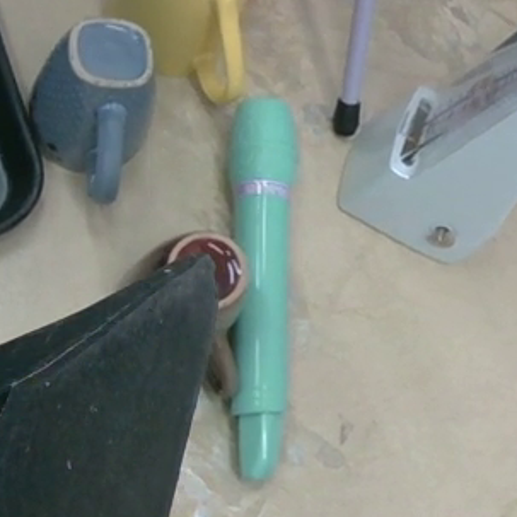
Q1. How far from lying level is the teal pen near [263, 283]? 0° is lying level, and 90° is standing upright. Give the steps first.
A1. Ends: upper [265, 97]; lower [261, 480]
Axis, lower to upper (right, down, forward): [0.00, -0.97, 0.23]
Up: [0.32, -0.29, -0.90]
Result: 4 degrees

